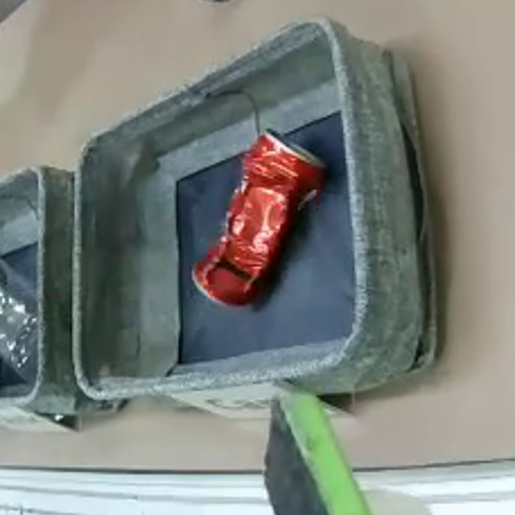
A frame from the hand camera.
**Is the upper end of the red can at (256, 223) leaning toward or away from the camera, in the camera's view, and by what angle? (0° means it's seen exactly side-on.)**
Toward by 17°.

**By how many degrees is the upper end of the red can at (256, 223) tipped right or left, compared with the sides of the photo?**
Right by 25°.

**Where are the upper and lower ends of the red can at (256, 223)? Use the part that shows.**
(293, 144) and (218, 302)

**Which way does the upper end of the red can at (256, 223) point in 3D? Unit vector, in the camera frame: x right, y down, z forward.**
(0.42, -0.85, -0.32)

